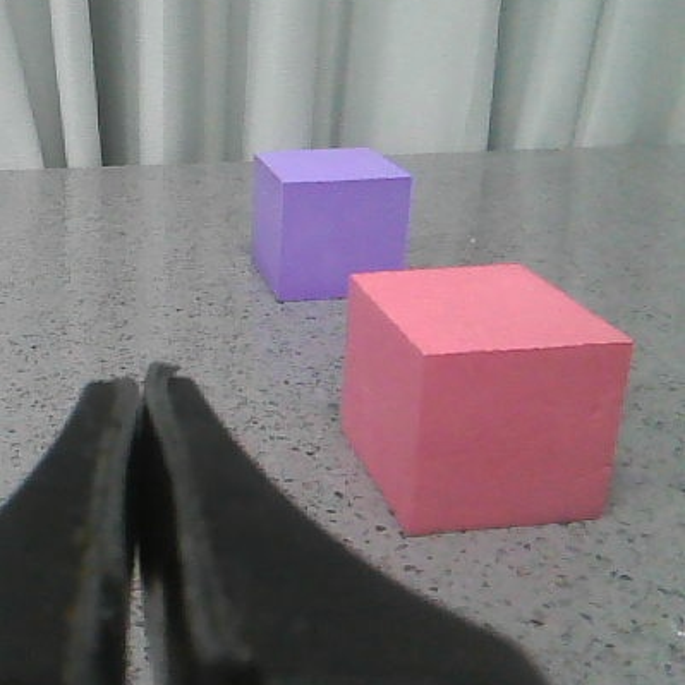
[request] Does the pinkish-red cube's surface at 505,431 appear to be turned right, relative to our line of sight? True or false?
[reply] True.
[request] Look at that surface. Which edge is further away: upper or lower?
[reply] The lower edge.
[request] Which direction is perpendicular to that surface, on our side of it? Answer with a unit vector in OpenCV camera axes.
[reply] (0.30, 0.44, -0.85)
